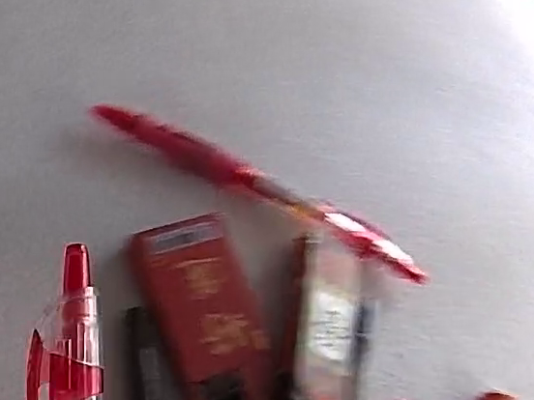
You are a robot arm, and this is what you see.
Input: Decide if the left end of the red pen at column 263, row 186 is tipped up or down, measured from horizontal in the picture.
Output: Up.
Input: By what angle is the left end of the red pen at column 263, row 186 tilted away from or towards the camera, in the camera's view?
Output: Towards by 8 deg.
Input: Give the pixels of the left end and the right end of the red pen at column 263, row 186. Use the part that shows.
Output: column 91, row 110 and column 427, row 277
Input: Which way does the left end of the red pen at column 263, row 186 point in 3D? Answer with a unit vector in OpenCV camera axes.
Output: [-0.89, -0.43, -0.14]
